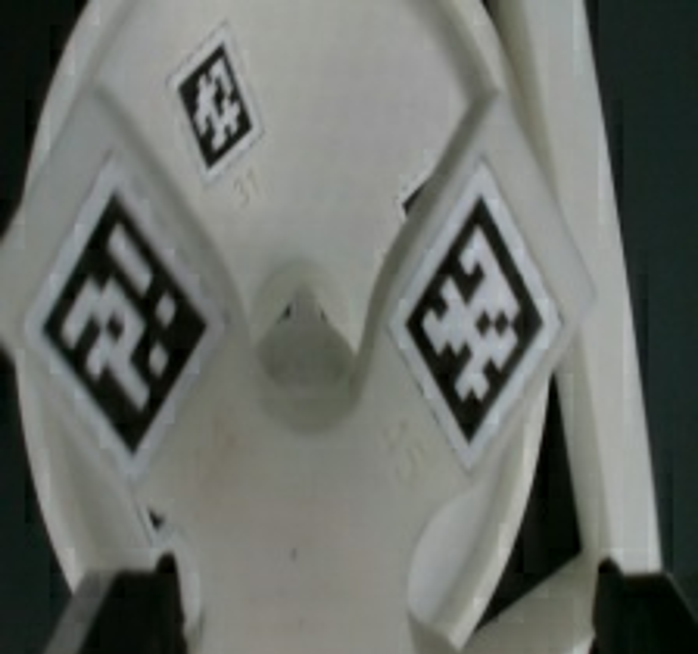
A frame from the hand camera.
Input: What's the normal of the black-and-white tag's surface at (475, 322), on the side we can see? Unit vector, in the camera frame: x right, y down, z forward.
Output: [0.10, 0.21, -0.97]
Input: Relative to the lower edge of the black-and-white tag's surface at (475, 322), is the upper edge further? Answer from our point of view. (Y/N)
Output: N
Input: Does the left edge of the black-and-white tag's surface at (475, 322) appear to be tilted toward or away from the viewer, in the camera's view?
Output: toward the viewer
